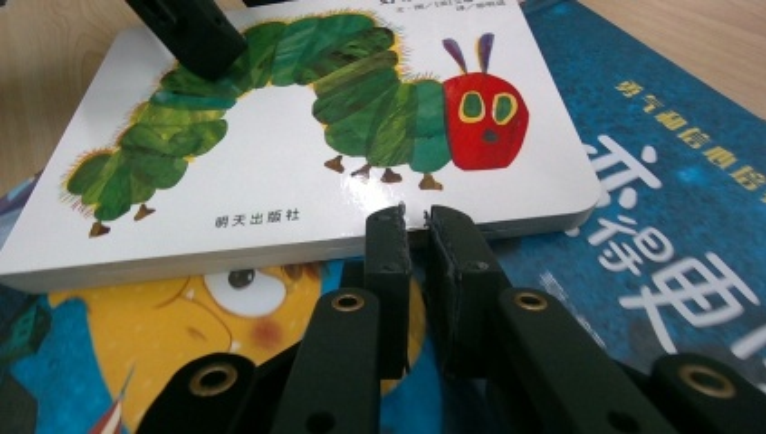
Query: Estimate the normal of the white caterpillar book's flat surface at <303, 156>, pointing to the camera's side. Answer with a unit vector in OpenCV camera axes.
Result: (-0.10, -0.53, -0.84)
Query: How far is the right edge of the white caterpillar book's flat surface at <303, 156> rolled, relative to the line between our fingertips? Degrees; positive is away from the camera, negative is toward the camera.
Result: -6
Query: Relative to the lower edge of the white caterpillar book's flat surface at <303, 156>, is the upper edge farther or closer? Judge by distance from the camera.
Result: farther
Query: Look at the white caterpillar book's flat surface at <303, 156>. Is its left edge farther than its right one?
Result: yes
